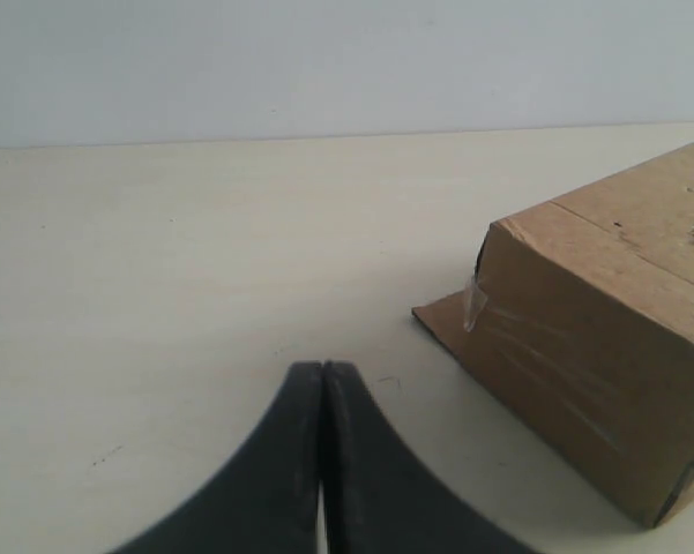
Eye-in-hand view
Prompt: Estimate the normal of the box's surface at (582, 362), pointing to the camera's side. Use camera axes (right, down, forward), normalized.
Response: (-0.85, 0.27, -0.46)

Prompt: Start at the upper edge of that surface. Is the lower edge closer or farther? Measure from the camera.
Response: Farther

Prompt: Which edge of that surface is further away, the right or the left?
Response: The left edge

